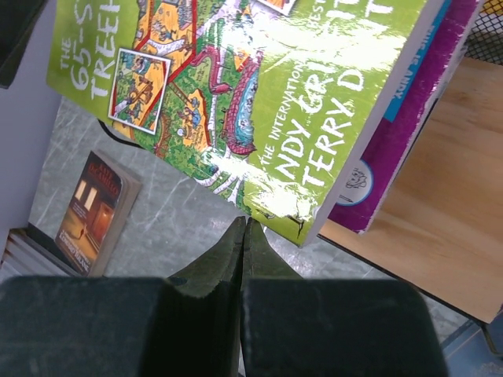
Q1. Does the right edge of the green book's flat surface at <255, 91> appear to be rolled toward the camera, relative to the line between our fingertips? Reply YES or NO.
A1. YES

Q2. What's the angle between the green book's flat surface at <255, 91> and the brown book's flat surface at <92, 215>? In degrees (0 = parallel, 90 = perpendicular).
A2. 9 degrees

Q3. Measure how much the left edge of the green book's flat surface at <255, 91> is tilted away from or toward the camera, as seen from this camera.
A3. 30 degrees away from the camera

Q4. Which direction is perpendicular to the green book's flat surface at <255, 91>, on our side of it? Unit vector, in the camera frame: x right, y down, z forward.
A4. [-0.50, 0.09, -0.86]

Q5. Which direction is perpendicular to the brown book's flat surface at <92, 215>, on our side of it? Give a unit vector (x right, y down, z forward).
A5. [-0.51, -0.07, -0.86]

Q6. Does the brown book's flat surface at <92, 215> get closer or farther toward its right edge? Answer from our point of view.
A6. closer

